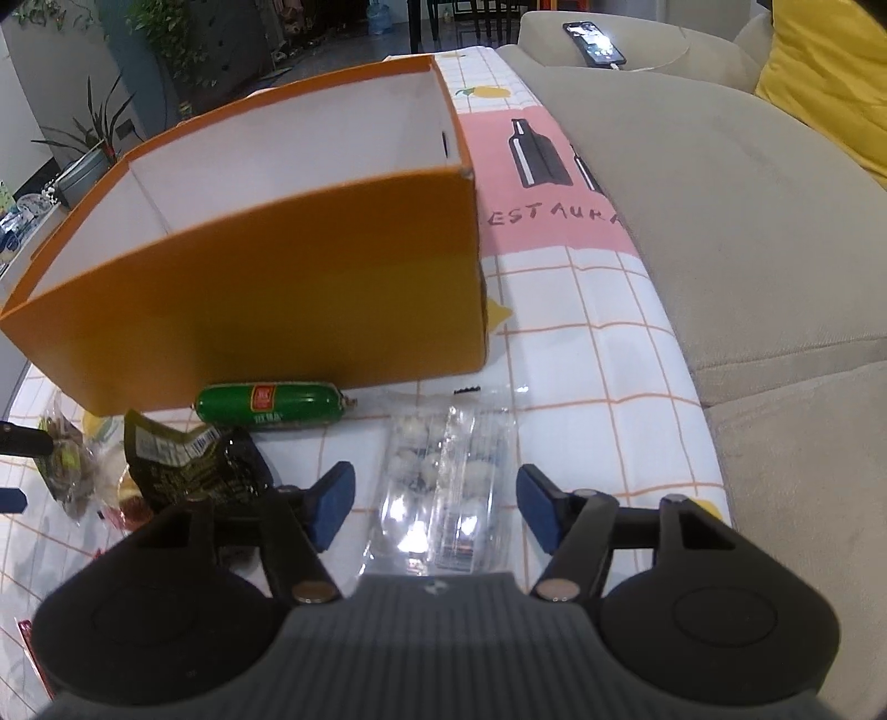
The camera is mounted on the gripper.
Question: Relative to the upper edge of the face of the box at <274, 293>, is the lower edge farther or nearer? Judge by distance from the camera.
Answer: farther

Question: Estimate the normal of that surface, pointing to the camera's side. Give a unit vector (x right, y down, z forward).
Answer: x=0.08, y=0.79, z=-0.61

